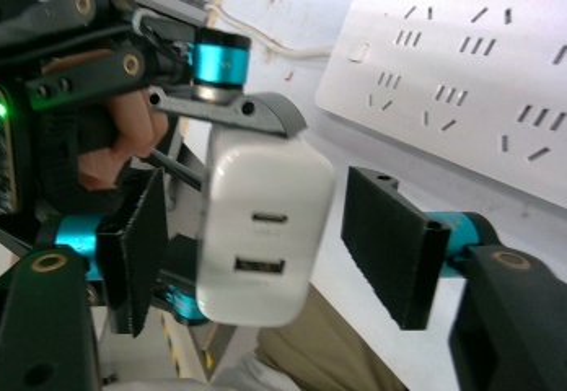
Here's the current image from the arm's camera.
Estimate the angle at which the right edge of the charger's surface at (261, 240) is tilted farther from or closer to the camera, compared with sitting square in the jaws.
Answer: 0 degrees.
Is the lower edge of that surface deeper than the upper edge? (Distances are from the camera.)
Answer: Yes.
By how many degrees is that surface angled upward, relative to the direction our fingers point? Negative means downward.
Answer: -3
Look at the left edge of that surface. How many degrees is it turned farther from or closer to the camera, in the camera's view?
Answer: 7 degrees closer to the camera.
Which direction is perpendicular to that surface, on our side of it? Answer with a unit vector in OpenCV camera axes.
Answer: x=0.16, y=0.36, z=-0.92
